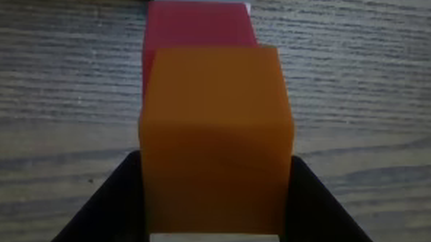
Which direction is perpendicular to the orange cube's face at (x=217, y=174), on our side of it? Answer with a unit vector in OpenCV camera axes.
(0.01, 0.54, -0.84)

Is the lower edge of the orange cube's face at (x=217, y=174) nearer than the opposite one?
No.

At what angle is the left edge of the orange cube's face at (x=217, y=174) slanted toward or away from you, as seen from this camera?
Toward by 1°.

